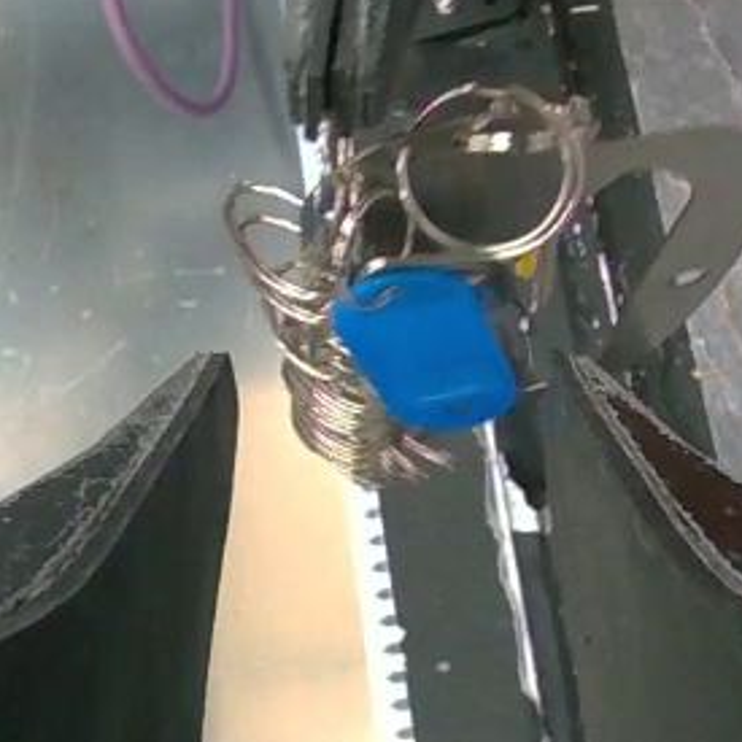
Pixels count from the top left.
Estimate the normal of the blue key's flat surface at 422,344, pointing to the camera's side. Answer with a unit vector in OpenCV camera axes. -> x=0.08, y=0.68, z=-0.73
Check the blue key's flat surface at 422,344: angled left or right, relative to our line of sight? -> right
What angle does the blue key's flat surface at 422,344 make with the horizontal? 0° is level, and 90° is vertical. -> 57°
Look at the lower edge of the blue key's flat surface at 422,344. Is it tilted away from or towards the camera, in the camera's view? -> away
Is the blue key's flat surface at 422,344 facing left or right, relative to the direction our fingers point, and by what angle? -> right by 5°
